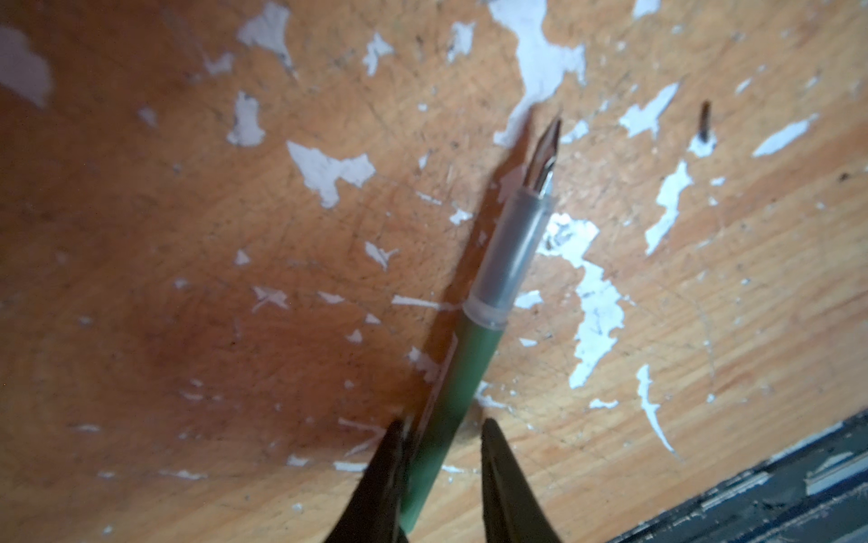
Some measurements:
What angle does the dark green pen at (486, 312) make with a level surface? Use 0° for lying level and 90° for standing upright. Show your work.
Ends: upper (566, 118); lower (397, 527)
Axis, lower to upper (right, down, forward): x=0.33, y=-0.89, z=-0.33
Up: x=0.13, y=0.42, z=-0.90
Result: 2 degrees
